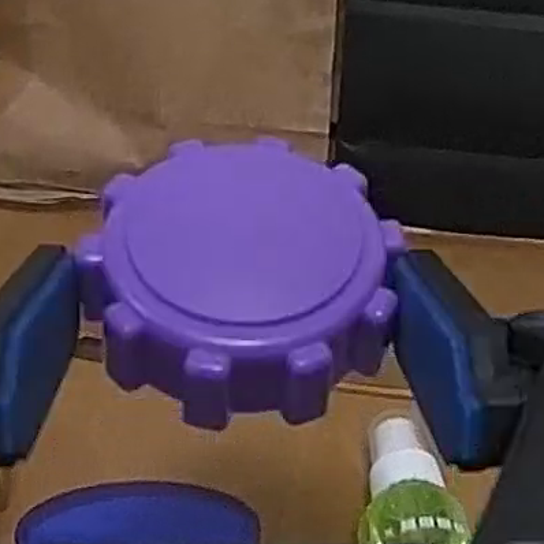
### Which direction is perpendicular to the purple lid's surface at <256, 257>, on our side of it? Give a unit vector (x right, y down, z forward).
(0.07, -0.60, -0.79)

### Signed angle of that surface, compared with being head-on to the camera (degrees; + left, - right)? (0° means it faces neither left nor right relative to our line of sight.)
-4

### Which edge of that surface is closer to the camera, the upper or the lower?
Lower.

